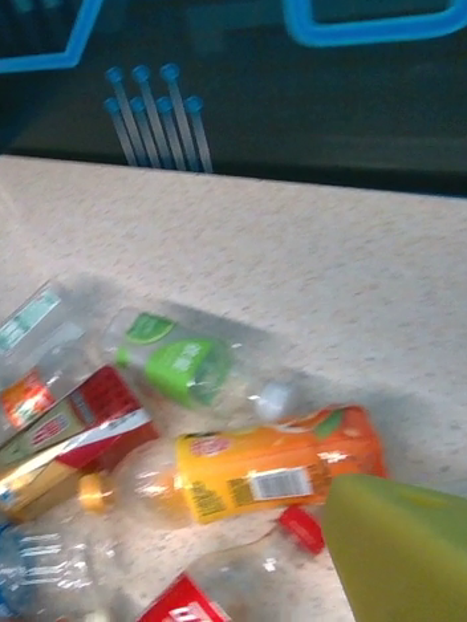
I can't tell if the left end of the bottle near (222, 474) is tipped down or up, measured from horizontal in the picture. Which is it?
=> down
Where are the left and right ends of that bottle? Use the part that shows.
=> (80, 503) and (379, 441)
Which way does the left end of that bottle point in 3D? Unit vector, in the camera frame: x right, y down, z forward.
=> x=-0.95, y=0.31, z=0.06
